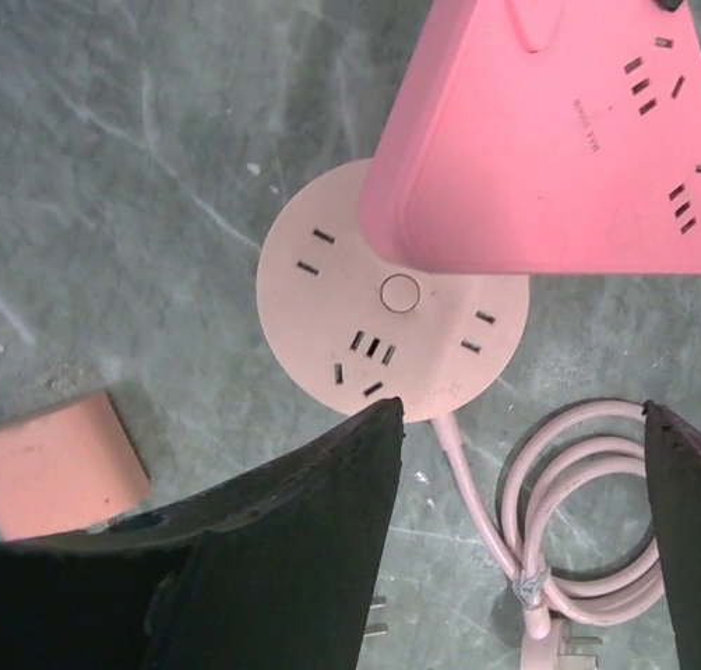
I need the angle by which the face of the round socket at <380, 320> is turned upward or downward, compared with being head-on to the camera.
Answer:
Downward by 6°.
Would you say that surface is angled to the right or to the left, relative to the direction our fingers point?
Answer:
To the right.
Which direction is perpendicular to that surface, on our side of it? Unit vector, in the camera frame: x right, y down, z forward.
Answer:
[-0.03, 0.13, -0.99]
